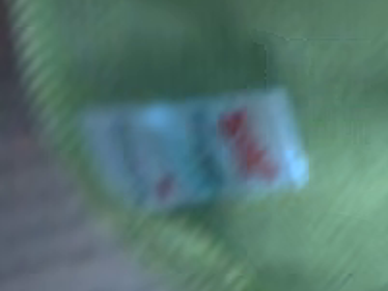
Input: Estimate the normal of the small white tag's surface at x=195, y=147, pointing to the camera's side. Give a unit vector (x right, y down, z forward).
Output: x=-0.10, y=0.21, z=-0.97
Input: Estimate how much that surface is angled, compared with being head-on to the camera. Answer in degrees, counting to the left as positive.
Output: 6
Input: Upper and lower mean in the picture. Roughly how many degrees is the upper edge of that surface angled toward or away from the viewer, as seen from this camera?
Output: 12 degrees toward
